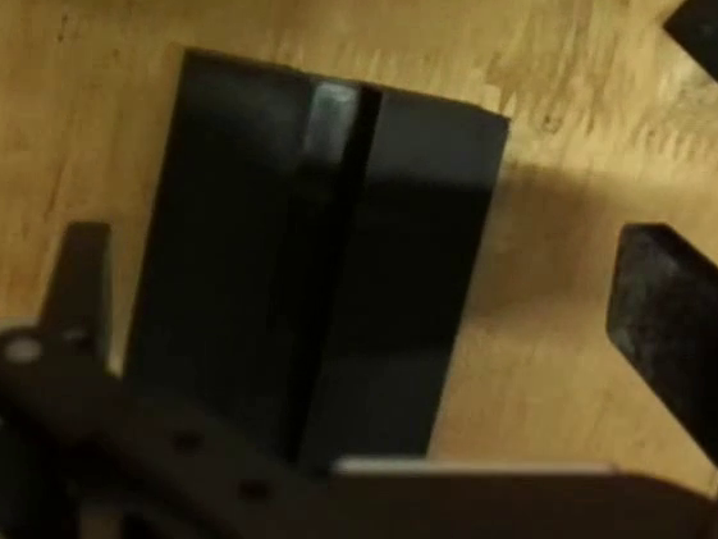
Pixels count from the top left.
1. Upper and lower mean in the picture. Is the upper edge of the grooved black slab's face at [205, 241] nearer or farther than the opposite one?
nearer
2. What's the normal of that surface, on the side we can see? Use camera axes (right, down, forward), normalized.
(0.13, 0.27, -0.96)
